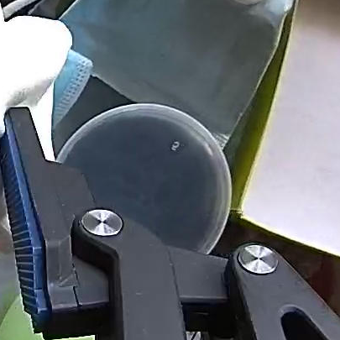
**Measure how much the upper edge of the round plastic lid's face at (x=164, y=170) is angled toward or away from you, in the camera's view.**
4° toward

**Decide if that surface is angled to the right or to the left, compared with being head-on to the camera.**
right

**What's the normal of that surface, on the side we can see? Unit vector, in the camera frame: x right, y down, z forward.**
[0.15, 0.06, -0.99]

